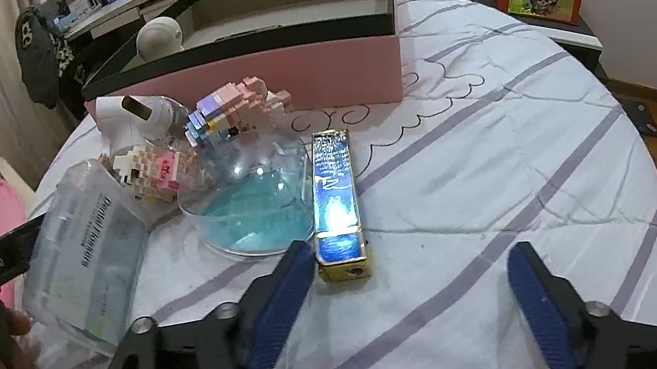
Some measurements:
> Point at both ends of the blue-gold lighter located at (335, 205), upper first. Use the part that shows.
(329, 130) and (344, 280)
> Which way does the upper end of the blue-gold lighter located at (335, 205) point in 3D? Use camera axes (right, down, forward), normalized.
x=-0.05, y=-0.75, z=0.66
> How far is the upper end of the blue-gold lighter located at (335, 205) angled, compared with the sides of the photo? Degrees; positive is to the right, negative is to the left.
-6
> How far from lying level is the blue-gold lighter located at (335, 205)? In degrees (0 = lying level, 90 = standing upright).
1 degree
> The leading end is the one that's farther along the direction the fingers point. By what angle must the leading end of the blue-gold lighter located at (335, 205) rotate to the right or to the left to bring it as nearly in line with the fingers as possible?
Turn it to the right by 15 degrees
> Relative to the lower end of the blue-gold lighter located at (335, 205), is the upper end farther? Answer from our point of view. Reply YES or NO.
YES
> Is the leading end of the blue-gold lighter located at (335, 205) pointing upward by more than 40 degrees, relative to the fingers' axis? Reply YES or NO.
NO
